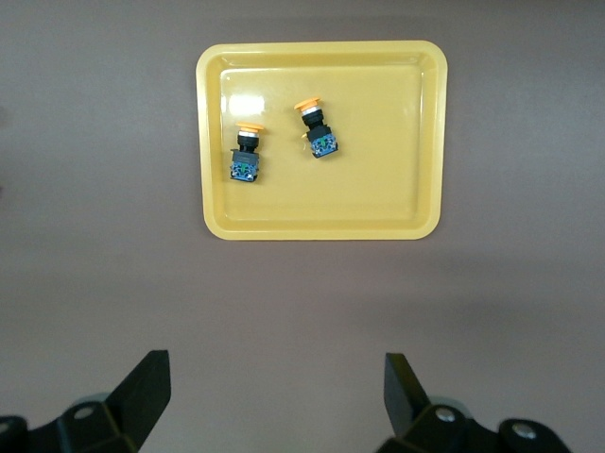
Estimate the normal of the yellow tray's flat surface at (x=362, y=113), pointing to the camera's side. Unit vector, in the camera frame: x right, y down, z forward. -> (-0.04, 0.17, -0.98)
